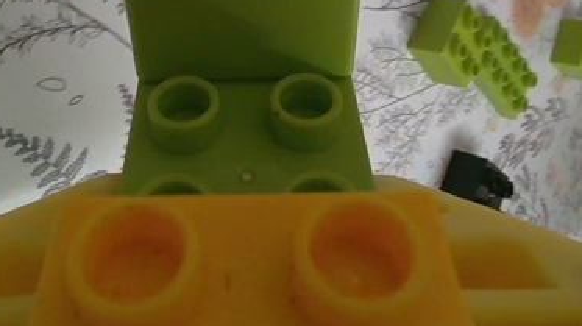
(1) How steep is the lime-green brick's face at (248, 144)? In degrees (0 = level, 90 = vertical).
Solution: 68°
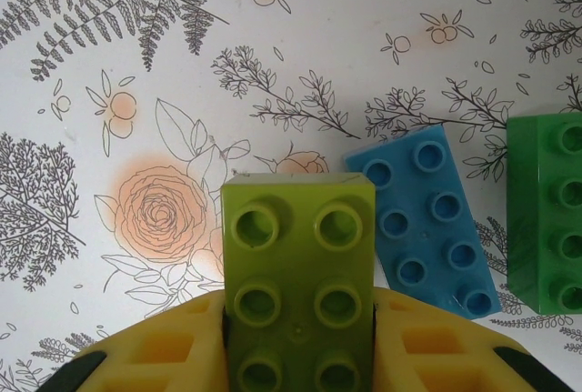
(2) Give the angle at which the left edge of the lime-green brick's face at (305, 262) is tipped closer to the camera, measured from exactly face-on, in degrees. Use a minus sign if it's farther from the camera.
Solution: -1
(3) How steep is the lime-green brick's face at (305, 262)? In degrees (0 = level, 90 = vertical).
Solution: 2°
